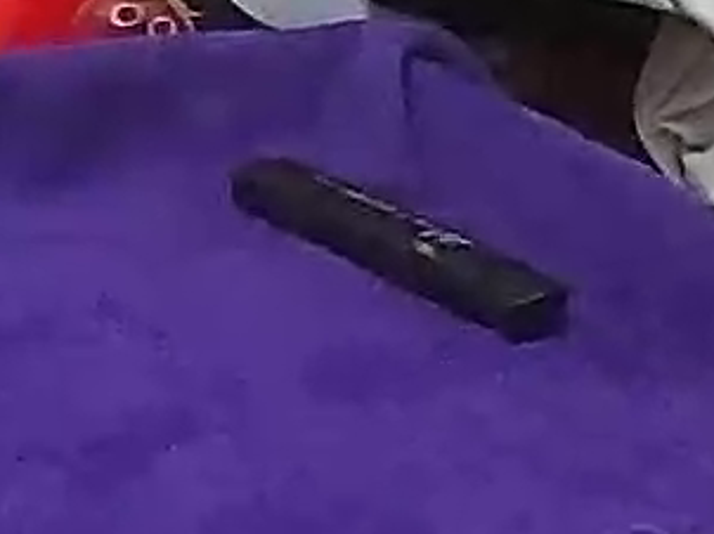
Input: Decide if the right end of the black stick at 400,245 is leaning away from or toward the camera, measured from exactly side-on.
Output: Toward the camera
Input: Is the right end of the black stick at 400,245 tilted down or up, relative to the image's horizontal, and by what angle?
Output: 27 degrees down
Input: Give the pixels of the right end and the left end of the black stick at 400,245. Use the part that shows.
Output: 562,332 and 233,168
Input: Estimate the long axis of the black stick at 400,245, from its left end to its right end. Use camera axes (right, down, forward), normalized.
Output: (0.72, 0.37, -0.59)
